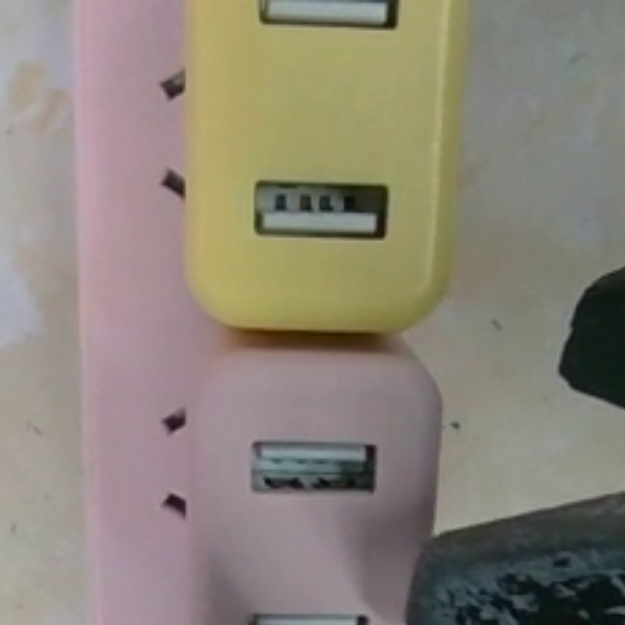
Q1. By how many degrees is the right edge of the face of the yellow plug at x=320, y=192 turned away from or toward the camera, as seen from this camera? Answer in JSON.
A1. {"direction": "away", "degrees": 2}

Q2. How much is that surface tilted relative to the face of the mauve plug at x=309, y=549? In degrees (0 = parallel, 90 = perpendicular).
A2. 1°

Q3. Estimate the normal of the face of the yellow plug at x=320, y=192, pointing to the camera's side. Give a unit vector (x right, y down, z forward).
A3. (0.02, 0.07, -1.00)

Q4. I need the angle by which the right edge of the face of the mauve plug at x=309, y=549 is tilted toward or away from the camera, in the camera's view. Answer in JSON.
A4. {"direction": "away", "degrees": 3}

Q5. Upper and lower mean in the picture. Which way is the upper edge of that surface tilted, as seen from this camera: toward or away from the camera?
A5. Toward

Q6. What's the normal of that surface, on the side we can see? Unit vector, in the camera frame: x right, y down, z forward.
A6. (0.05, 0.08, -1.00)

